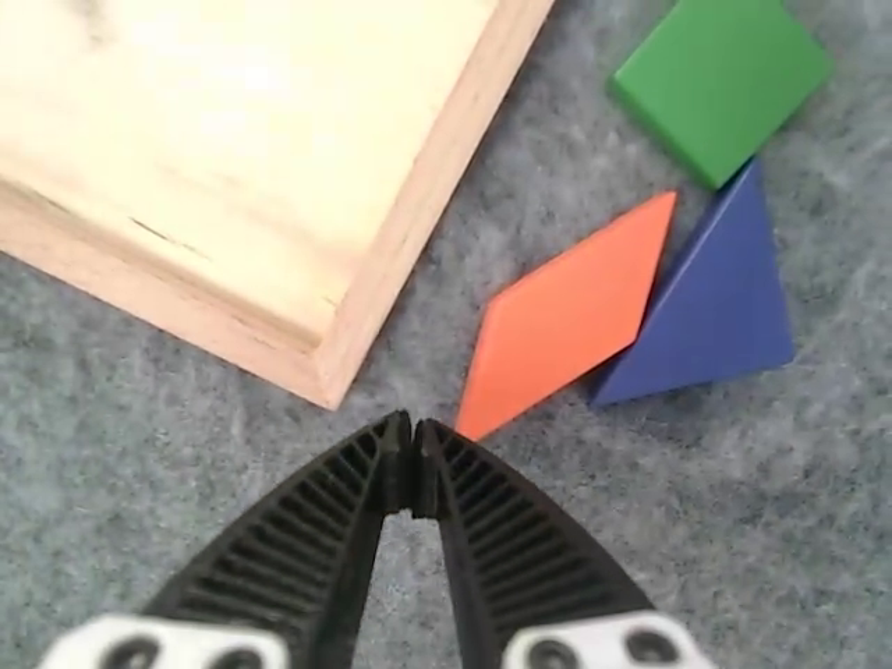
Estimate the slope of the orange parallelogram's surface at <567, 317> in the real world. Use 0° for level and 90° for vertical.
3°.

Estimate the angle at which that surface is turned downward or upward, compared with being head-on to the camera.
Down by 8°.

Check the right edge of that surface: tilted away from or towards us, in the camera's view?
Away.

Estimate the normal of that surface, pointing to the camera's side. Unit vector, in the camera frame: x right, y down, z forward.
[0.10, 0.15, -0.98]

